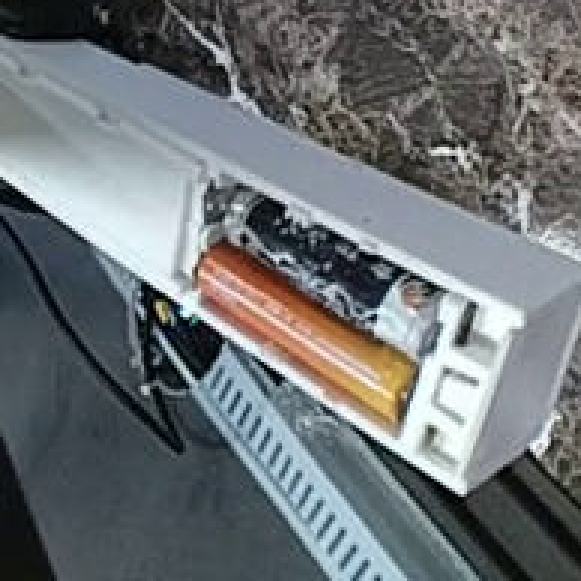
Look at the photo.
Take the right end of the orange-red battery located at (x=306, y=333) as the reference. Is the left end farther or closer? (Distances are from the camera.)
Farther

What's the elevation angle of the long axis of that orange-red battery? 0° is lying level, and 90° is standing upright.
8 degrees

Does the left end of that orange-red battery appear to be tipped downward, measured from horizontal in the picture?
No

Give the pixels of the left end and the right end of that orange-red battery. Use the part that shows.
(x=199, y=263) and (x=414, y=402)

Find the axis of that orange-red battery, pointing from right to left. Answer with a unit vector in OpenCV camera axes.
(-0.70, -0.45, 0.55)

